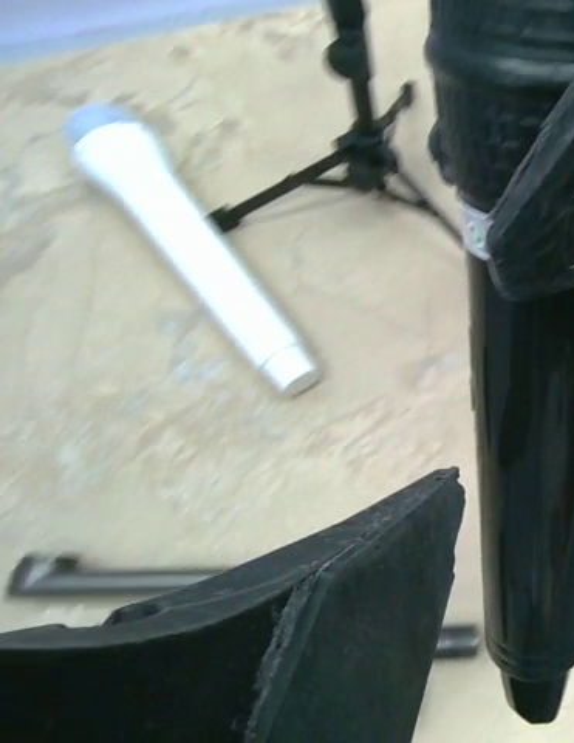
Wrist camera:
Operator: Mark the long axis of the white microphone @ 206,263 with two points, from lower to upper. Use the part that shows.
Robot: 304,390 and 84,107
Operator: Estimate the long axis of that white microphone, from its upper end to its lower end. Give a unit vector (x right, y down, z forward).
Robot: x=0.52, y=0.76, z=-0.39
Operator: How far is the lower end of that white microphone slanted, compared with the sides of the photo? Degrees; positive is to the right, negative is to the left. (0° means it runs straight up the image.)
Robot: 38
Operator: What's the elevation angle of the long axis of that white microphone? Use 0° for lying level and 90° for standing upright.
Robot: 5°
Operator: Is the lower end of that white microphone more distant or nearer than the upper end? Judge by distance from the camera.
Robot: nearer
